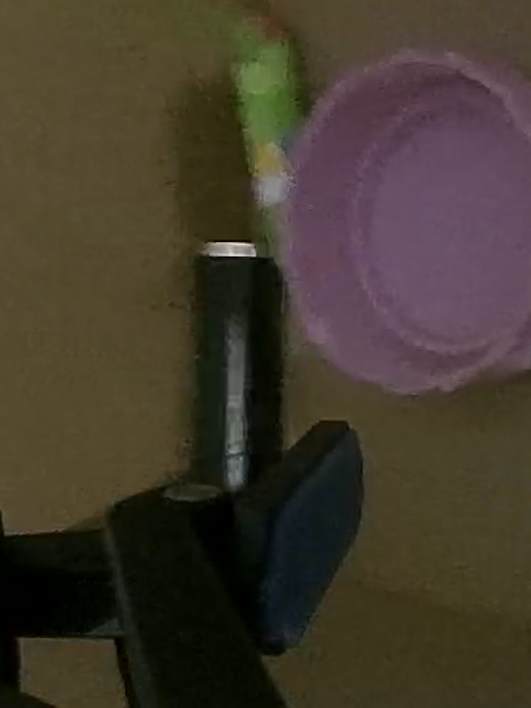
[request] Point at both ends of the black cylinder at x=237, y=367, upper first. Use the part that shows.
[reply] x=246, y=242 and x=232, y=493
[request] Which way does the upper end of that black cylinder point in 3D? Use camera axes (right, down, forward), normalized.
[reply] (0.07, -0.99, -0.11)
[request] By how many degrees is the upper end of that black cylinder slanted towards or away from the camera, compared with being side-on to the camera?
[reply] 7 deg towards the camera.
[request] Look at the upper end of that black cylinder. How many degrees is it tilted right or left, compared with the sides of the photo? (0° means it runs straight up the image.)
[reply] 3 deg right.
